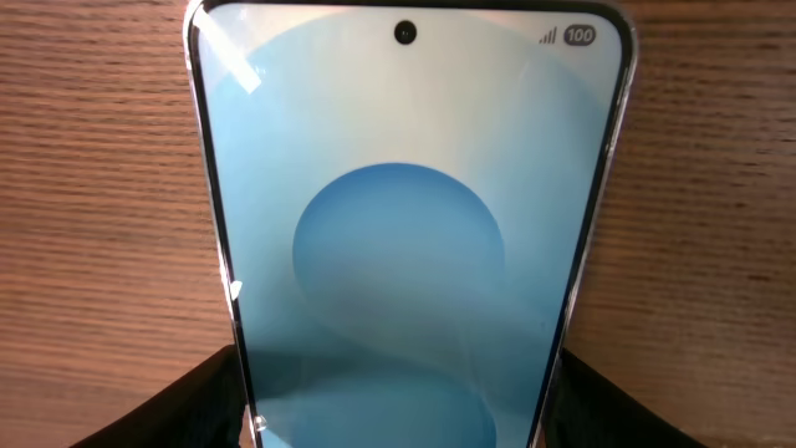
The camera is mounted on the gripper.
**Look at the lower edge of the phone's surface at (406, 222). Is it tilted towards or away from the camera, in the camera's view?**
away

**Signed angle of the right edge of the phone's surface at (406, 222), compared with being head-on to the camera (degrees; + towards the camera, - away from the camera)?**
1

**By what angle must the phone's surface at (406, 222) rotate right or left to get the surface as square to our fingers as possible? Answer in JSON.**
{"turn": "right", "degrees": 2}

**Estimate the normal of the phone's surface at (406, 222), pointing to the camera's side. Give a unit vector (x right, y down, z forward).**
(-0.04, 0.36, -0.93)

